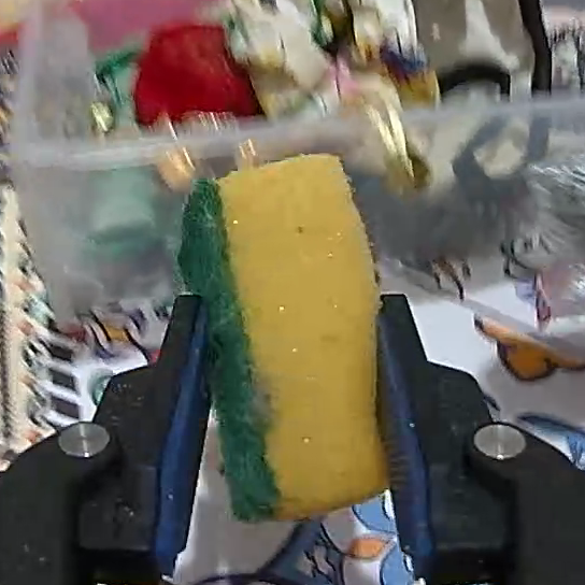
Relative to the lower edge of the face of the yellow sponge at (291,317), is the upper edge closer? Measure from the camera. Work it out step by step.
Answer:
Normal (right, down, forward): x=0.16, y=-0.20, z=-0.97
Result: no
